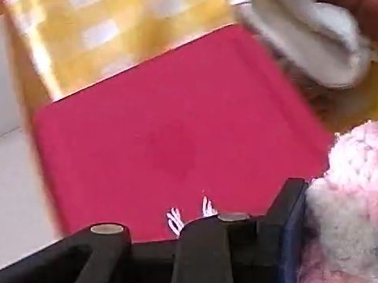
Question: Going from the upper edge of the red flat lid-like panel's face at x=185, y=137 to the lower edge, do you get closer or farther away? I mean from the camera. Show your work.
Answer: Normal (right, down, forward): x=-0.21, y=-0.57, z=-0.79
Result: Closer.

